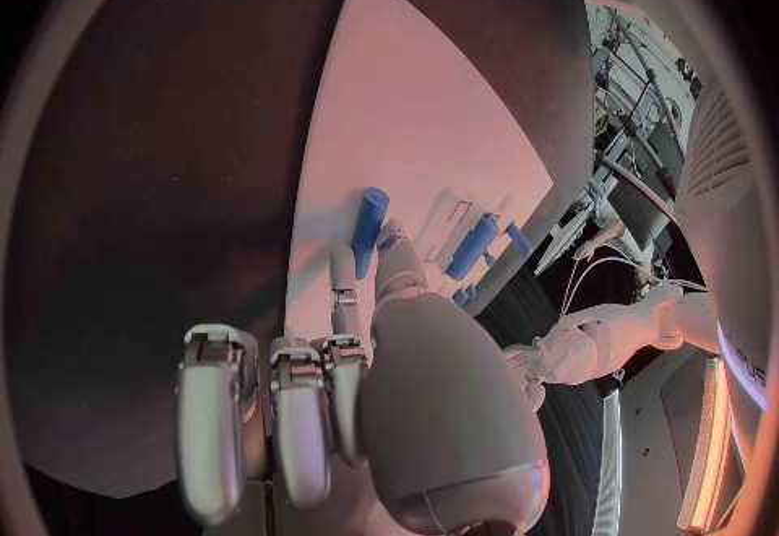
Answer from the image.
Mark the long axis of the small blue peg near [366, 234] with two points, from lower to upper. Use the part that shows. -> [356, 278] and [376, 188]
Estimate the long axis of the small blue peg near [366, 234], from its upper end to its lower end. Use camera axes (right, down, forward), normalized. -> (-0.29, 0.64, 0.71)
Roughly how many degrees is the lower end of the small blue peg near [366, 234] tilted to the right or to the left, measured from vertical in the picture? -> 13° to the left.
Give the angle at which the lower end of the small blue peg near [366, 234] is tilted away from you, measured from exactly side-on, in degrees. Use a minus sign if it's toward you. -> 42
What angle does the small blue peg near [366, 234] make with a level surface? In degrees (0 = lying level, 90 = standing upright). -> 3°.
